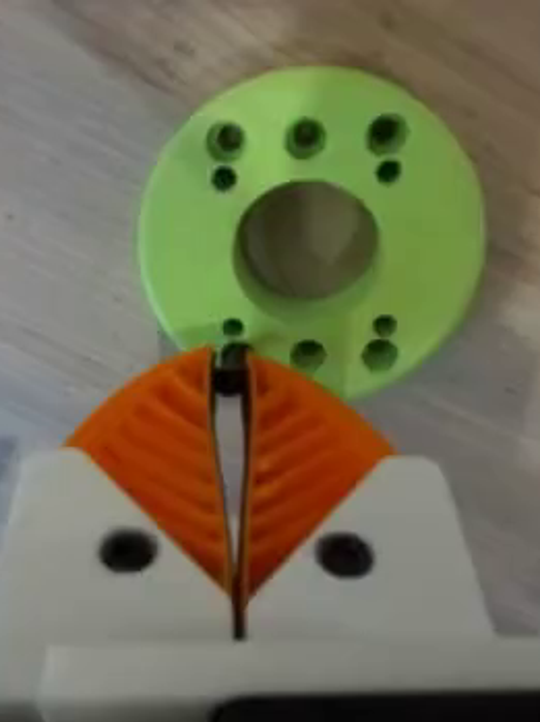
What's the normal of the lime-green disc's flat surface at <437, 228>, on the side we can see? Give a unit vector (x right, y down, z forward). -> [-0.06, 0.42, -0.91]
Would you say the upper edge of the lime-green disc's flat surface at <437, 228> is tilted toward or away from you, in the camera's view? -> Toward.
